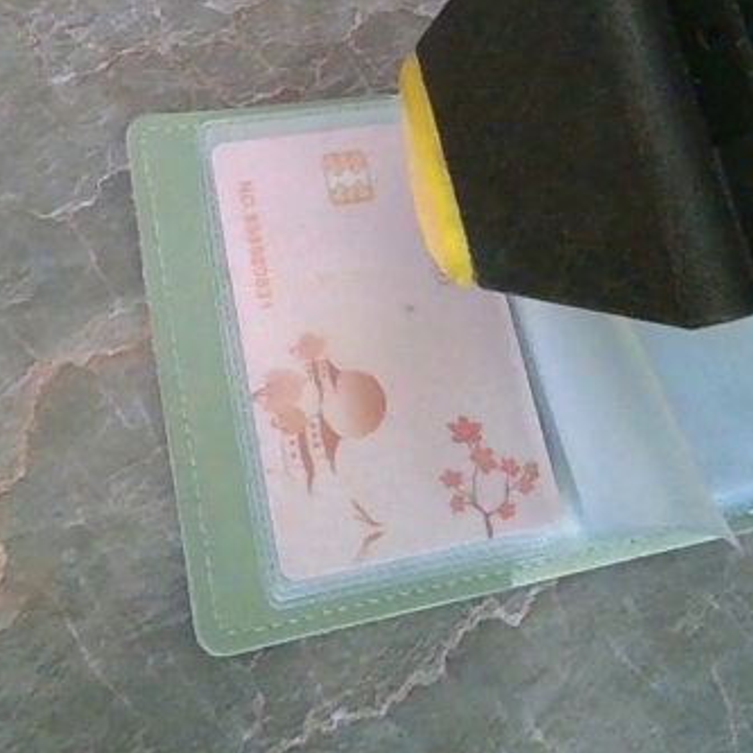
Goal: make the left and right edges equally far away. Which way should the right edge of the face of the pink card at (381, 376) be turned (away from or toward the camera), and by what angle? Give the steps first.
Normal (right, down, forward): (0.17, -0.19, -0.97)
Result: turn it 10 deg toward the camera

